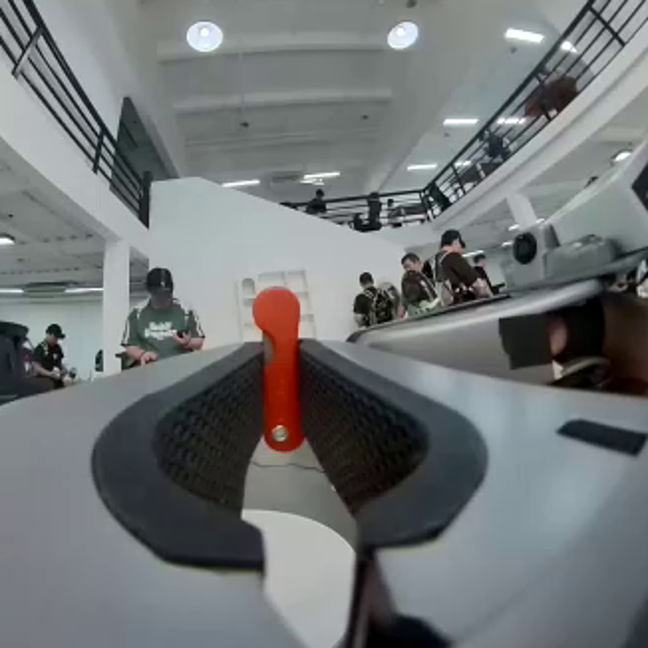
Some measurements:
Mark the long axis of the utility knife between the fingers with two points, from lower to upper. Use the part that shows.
(282, 450) and (280, 287)

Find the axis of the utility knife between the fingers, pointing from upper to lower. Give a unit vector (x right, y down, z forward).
(0.00, 0.96, 0.27)

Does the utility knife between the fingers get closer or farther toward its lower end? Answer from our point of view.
farther

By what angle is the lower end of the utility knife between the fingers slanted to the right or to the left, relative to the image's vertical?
to the right by 1 deg

